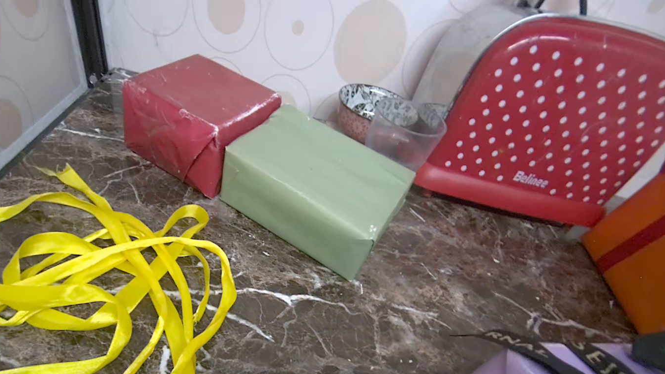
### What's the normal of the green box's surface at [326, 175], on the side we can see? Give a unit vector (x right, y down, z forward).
[0.31, -0.77, -0.56]

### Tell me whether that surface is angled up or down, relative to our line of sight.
Up.

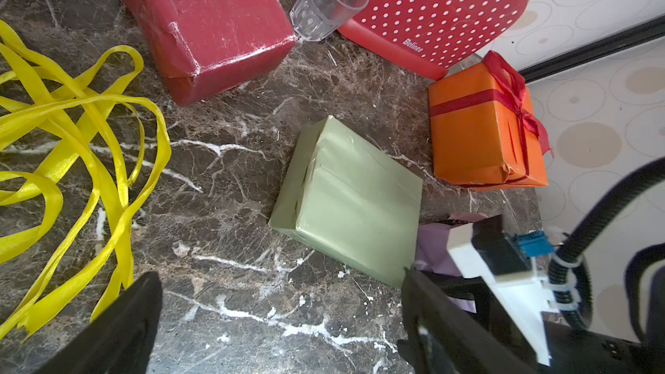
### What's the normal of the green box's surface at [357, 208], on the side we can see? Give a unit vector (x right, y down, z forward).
[0.65, -0.08, -0.76]

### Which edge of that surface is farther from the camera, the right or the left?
The right edge.

